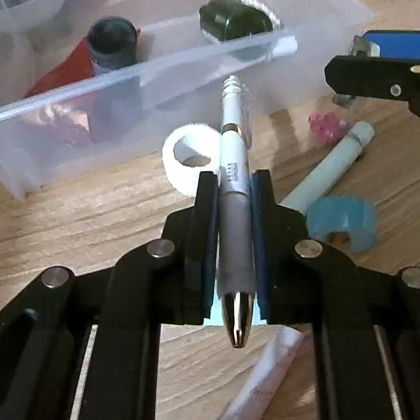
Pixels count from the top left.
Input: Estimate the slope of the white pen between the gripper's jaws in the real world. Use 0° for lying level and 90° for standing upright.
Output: 11°
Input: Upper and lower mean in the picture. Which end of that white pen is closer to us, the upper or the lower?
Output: The lower end
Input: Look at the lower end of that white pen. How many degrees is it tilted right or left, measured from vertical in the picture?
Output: Right by 1°
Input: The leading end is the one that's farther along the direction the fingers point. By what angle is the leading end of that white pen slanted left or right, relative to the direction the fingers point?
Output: 0°
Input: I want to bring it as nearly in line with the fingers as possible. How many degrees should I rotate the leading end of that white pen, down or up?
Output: Turn it down by 18°
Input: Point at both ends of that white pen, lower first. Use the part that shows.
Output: (239, 347) and (233, 75)
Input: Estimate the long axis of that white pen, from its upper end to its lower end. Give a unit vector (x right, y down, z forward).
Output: [-0.04, 0.80, -0.60]
